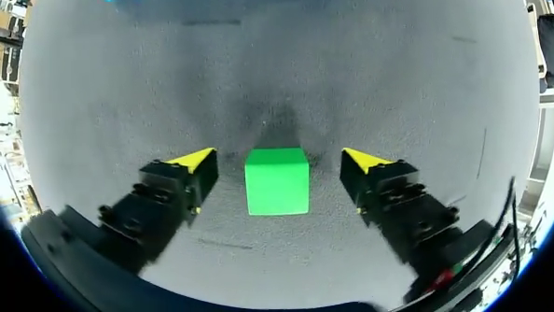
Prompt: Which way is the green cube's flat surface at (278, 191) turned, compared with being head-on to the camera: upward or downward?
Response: down

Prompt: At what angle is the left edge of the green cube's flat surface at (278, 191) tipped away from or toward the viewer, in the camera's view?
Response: 0 degrees

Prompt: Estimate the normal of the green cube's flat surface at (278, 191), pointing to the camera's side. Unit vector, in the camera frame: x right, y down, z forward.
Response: x=-0.01, y=0.26, z=-0.96

